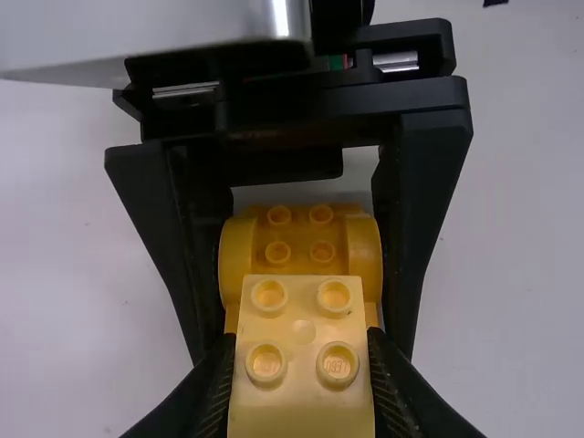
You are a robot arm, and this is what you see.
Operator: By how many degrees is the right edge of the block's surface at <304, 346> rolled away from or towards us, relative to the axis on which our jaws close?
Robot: 2° towards
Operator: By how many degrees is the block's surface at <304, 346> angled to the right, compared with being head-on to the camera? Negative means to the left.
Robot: -2
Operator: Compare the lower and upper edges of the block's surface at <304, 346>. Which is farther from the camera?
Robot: Upper
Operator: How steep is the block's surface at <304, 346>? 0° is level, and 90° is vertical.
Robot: 2°
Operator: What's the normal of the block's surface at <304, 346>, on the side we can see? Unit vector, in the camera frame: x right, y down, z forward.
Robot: x=-0.05, y=-0.58, z=-0.81
